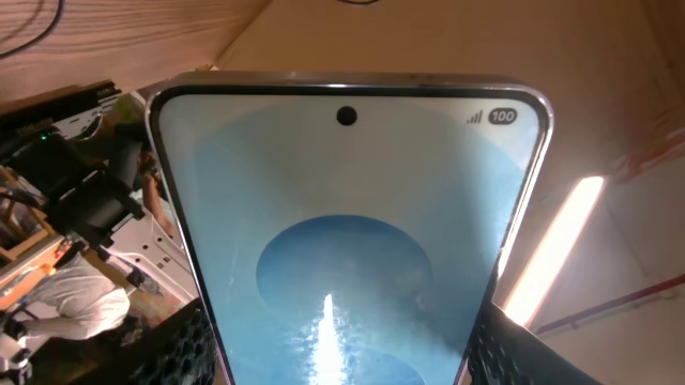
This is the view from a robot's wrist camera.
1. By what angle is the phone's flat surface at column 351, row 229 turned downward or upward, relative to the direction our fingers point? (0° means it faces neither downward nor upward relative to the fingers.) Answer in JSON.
{"direction": "down", "degrees": 4}
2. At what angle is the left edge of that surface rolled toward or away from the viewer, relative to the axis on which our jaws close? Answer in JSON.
{"direction": "away", "degrees": 2}
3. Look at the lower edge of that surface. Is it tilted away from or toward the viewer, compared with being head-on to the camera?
away
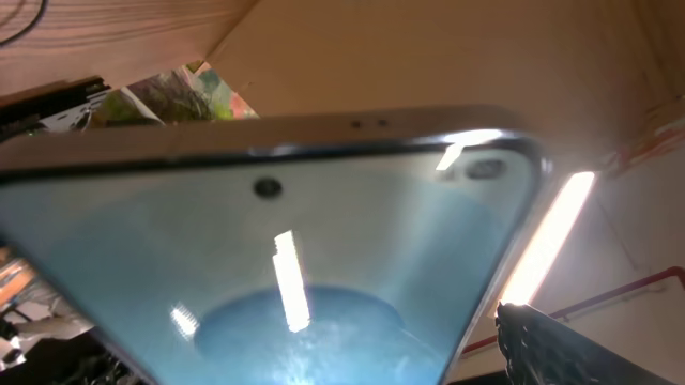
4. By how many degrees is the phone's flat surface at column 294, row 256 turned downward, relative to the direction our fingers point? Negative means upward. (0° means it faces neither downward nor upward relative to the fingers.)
9
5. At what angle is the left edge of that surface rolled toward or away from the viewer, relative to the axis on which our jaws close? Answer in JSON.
{"direction": "toward", "degrees": 7}
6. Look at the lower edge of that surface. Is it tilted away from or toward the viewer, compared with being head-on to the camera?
away
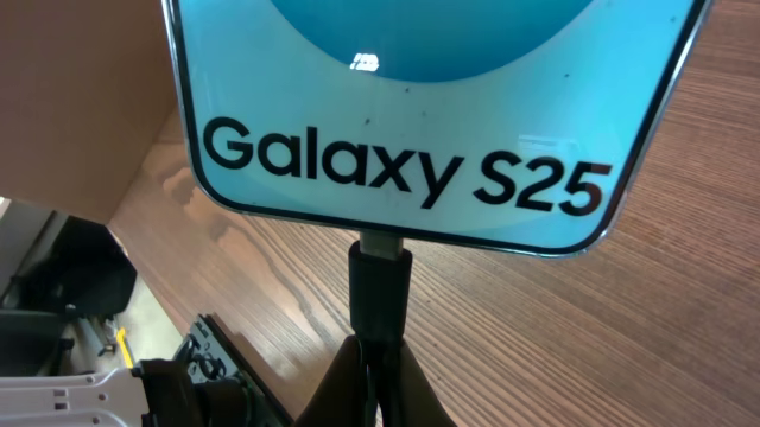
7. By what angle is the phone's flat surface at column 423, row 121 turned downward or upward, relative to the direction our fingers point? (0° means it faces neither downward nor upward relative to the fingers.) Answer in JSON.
{"direction": "down", "degrees": 3}
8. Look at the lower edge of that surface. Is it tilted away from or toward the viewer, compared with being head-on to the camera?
away
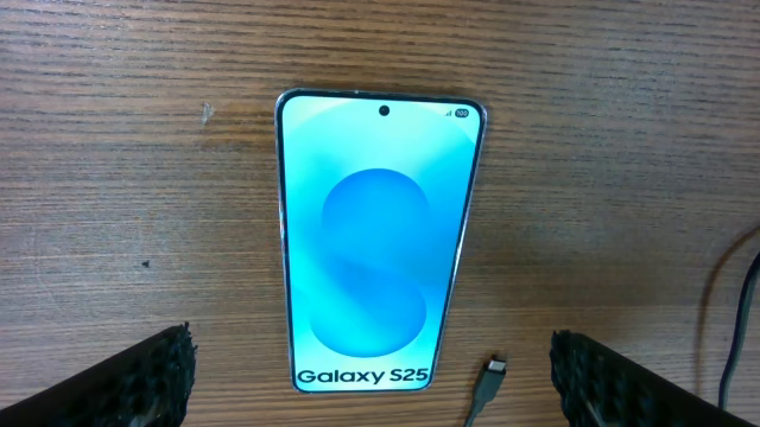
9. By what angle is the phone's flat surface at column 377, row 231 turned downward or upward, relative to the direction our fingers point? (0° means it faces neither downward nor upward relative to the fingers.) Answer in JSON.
{"direction": "down", "degrees": 3}
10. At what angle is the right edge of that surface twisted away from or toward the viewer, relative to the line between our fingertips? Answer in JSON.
{"direction": "away", "degrees": 5}
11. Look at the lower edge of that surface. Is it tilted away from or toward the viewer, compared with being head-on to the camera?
away
